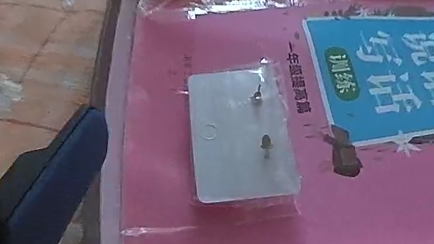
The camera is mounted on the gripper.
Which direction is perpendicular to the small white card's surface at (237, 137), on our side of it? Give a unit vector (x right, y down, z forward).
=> (-0.09, -0.51, -0.86)
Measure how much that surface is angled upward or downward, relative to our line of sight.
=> Upward by 28°.
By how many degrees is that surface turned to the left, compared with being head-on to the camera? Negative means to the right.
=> 3
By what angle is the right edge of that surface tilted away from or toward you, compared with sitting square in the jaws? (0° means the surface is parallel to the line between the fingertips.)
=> 0°.
